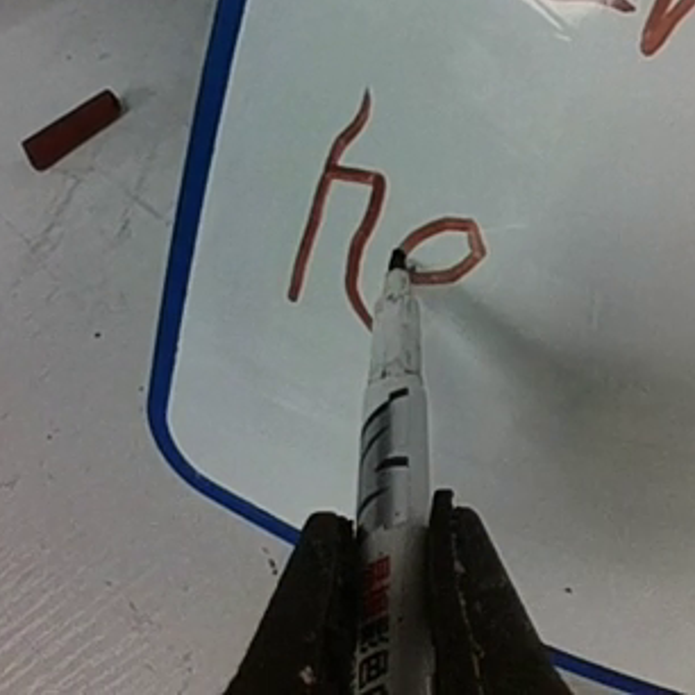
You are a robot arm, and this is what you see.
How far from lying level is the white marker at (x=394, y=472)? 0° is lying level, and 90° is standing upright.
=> 27°
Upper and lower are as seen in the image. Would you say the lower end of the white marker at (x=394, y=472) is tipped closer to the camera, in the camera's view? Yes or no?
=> yes
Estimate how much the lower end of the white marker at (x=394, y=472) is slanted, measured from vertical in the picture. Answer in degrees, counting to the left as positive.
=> 2
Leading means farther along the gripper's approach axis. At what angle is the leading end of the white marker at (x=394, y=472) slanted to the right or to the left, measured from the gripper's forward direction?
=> to the right by 2°
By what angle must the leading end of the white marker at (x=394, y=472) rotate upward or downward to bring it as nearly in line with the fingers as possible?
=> turn it upward by 2°
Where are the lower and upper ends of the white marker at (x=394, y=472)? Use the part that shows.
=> (x=387, y=694) and (x=400, y=250)
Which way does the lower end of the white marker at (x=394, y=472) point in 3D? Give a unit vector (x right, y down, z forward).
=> x=-0.07, y=0.62, z=-0.78
